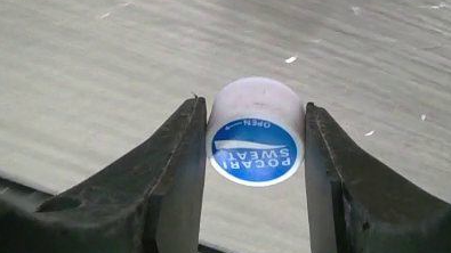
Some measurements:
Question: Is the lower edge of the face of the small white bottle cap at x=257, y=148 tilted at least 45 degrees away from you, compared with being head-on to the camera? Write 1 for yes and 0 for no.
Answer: 0

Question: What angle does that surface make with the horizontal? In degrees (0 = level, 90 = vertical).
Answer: 8 degrees.

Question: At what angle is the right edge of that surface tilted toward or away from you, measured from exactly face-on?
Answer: Toward by 6 degrees.

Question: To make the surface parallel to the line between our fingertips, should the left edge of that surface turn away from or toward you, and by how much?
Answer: Turn it toward me by 4 degrees.

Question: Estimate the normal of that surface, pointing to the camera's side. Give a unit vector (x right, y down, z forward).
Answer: x=-0.14, y=0.53, z=-0.84

